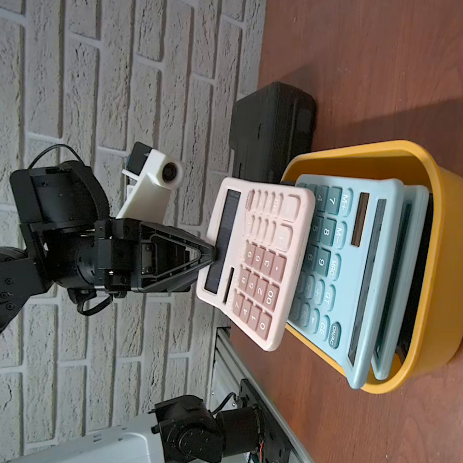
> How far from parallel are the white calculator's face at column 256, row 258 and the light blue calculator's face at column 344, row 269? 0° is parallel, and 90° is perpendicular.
10 degrees
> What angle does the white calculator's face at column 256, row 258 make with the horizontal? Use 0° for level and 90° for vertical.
10 degrees
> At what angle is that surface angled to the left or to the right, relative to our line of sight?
61 degrees left
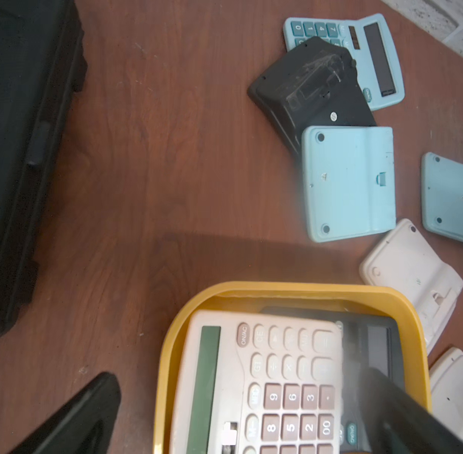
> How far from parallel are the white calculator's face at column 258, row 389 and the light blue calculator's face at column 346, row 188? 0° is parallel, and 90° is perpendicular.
14 degrees
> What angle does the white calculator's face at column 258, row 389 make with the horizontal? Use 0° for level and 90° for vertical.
2 degrees
